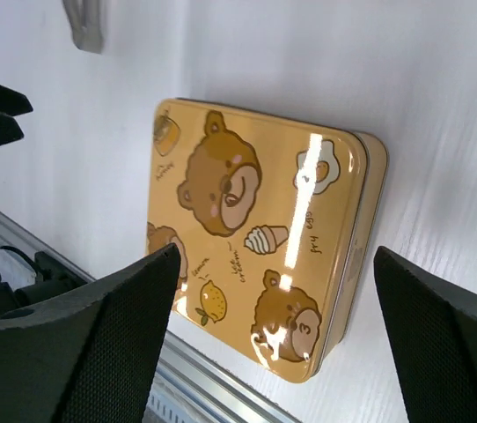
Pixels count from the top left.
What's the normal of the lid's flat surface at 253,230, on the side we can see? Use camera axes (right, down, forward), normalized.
x=-0.64, y=0.13, z=-0.76
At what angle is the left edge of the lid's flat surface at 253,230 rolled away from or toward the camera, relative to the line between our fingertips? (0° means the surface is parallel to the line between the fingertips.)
Away from the camera by 32°.
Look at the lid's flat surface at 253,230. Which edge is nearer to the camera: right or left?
The right edge.
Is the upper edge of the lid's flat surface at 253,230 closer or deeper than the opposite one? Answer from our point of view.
Closer.
